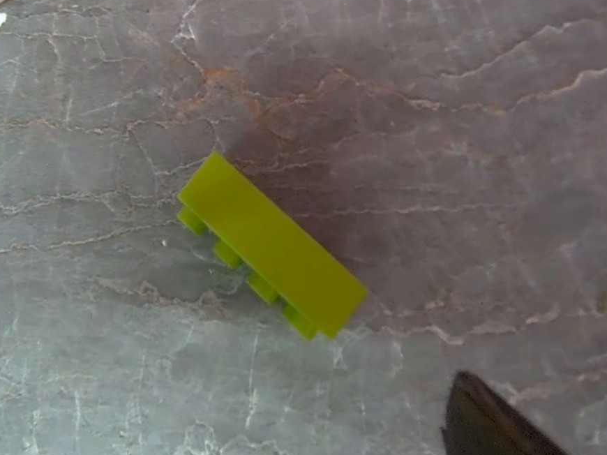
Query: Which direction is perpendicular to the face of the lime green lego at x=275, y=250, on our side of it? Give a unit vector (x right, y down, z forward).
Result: (0.19, -0.05, -0.98)
